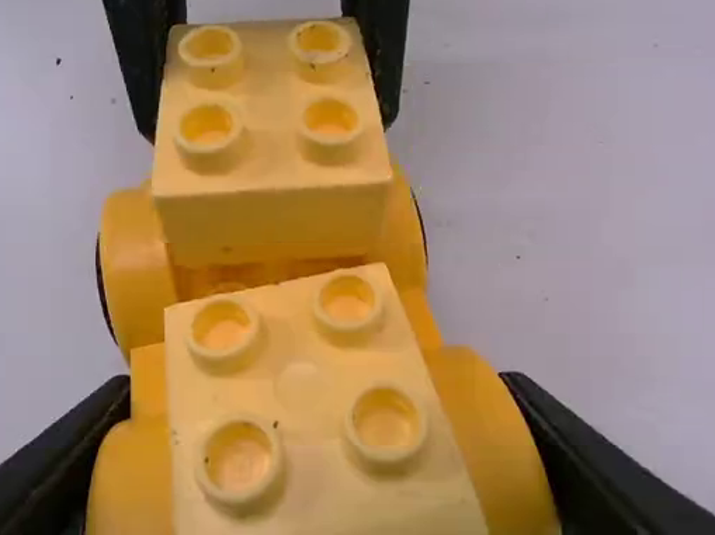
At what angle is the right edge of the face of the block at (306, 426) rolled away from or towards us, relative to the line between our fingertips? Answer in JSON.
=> {"direction": "away", "degrees": 2}
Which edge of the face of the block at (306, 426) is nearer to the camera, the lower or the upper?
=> the lower edge
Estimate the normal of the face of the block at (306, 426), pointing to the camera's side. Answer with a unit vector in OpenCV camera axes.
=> (0.06, -0.59, -0.81)
